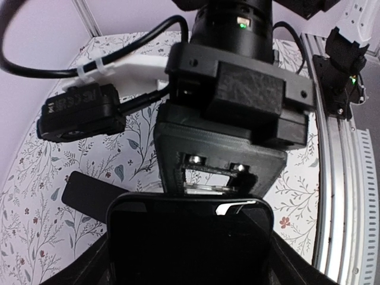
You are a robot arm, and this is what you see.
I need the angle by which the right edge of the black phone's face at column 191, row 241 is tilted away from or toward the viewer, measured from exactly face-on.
3° away from the viewer
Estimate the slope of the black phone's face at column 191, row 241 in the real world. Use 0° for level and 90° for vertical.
29°
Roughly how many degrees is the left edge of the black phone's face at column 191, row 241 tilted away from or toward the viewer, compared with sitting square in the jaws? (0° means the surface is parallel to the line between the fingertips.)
2° toward the viewer
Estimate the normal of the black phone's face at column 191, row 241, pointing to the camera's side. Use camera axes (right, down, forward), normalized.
x=0.04, y=-0.01, z=-1.00
